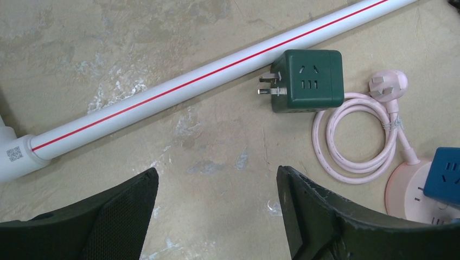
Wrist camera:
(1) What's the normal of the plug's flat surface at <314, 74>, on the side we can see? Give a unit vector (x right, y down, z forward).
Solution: x=0.11, y=-0.02, z=-0.99
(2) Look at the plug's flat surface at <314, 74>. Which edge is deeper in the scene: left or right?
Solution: The right edge.
